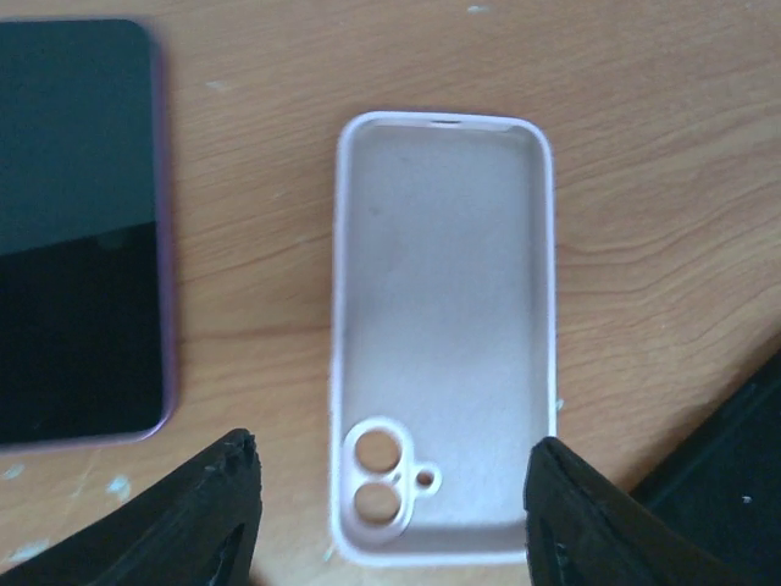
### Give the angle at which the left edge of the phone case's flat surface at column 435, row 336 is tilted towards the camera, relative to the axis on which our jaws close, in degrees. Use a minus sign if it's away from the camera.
5

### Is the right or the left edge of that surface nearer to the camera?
Left

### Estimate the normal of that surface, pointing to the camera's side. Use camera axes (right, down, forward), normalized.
[0.07, -0.08, -0.99]

